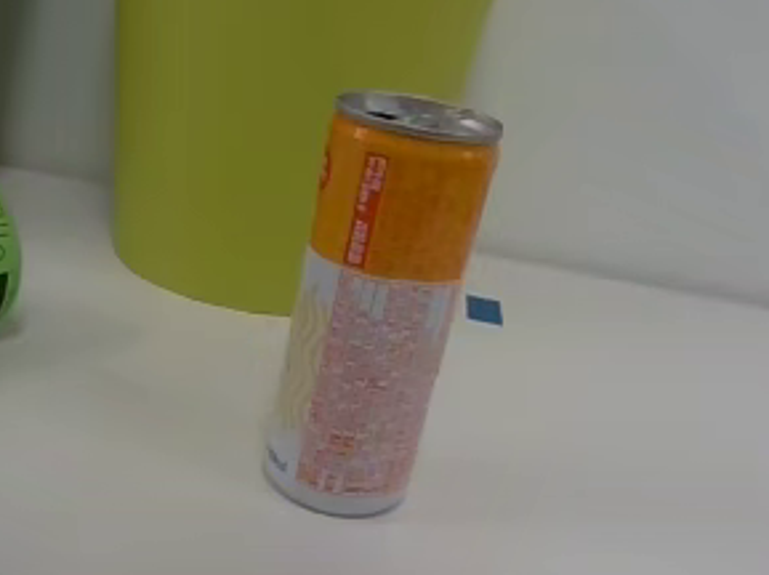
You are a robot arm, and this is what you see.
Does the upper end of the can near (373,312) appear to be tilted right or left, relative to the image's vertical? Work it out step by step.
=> Ends: upper (422,99); lower (325,512)
Result: Right
